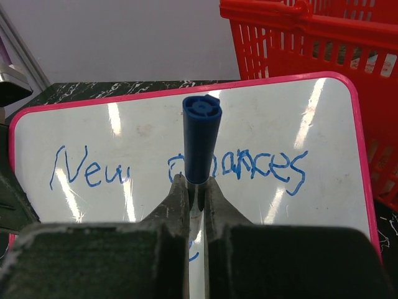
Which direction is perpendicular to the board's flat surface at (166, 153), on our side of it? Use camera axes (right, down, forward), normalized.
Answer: x=-0.12, y=-0.09, z=-0.99
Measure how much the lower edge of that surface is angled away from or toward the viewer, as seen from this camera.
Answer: 4 degrees toward
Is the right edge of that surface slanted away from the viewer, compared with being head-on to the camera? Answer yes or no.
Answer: no
